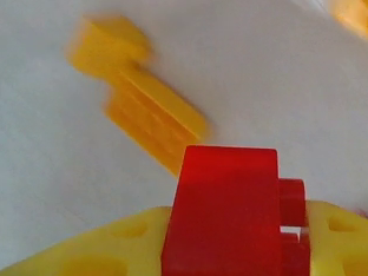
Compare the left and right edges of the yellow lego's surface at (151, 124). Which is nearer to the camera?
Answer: Right.
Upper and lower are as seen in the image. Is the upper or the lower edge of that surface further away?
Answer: Lower.
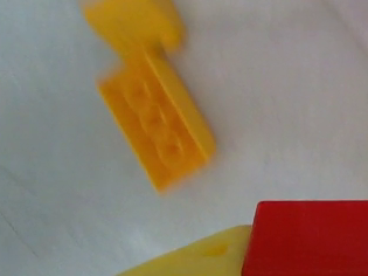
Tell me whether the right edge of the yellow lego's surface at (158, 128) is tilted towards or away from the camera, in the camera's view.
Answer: Towards.
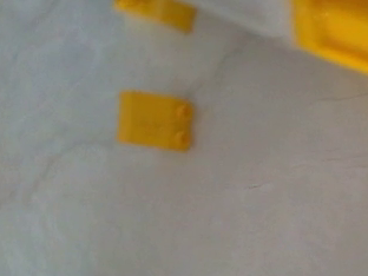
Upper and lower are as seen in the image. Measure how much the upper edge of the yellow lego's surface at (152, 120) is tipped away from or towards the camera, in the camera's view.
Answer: 2 degrees towards.
